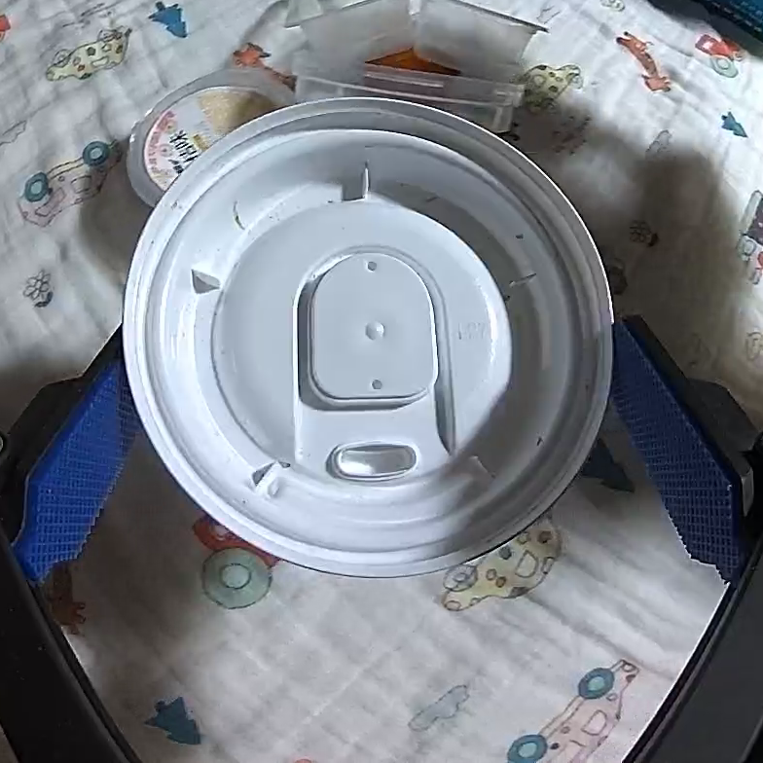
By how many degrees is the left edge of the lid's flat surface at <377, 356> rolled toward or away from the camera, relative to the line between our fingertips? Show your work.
Normal (right, down, forward): x=0.08, y=-0.14, z=-0.99
Line between the fingertips: x=1.00, y=0.00, z=0.02
Result: Toward by 4 degrees.
